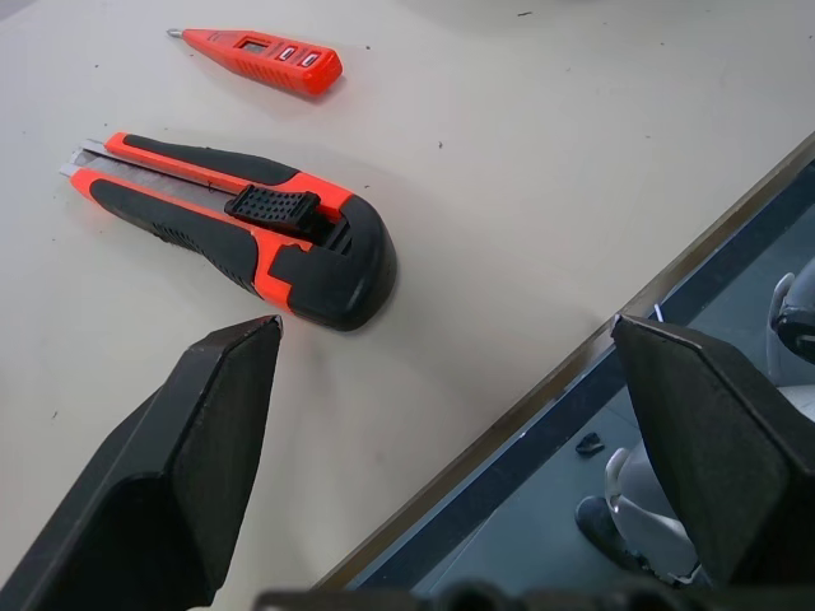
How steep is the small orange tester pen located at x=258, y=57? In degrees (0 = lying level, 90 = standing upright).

2°.

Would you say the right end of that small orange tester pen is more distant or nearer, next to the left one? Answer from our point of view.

Nearer.

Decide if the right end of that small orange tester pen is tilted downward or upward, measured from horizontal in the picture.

Down.

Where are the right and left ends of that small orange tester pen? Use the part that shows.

x=340, y=79 and x=167, y=32

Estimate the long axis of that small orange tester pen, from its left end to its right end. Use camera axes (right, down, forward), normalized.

x=0.76, y=0.42, z=-0.50

